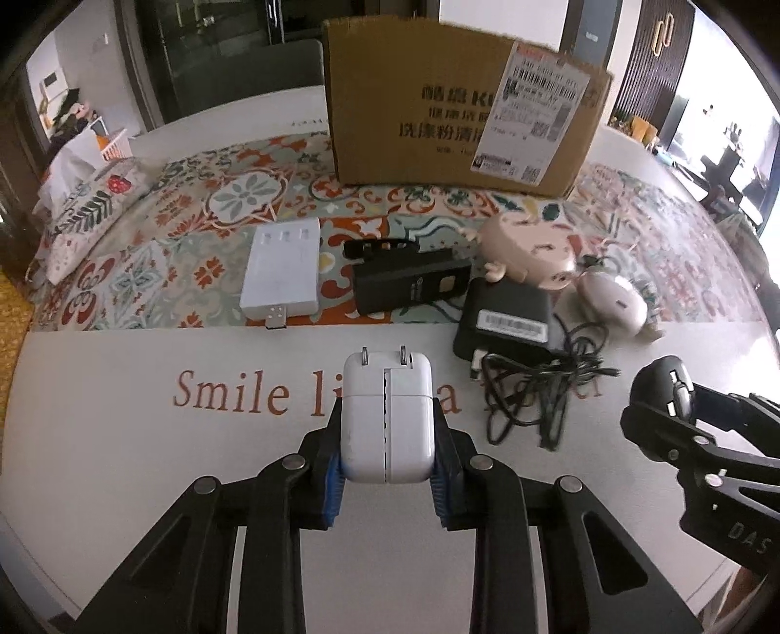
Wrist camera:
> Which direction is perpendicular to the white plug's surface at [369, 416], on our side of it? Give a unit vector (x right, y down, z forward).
[-0.01, -0.52, -0.85]
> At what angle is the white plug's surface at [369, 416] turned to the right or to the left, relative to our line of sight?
4° left
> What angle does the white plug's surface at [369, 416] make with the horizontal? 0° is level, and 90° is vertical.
2°
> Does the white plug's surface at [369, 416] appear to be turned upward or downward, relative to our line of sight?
up
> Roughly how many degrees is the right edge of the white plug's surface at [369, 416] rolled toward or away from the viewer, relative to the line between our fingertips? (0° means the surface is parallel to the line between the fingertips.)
2° toward
